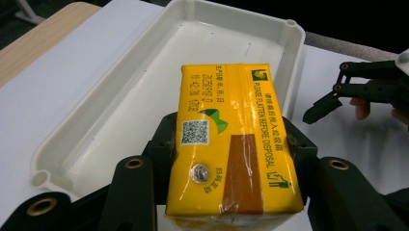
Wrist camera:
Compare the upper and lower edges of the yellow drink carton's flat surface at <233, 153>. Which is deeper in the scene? the upper edge
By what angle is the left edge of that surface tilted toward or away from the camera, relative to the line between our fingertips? toward the camera by 1 degree
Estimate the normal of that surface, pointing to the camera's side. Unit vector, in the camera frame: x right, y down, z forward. x=0.02, y=-0.52, z=-0.85
